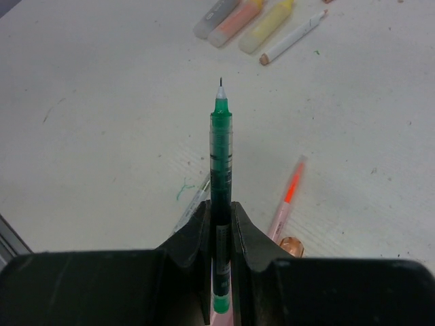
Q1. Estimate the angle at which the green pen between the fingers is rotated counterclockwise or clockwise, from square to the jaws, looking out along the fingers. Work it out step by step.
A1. Ends: upper (220, 77); lower (222, 313)
Axis, lower to upper (right, down, forward): (-0.01, -0.94, -0.33)
Fingers: (0.01, -0.76, 0.65)
Result: 0°.

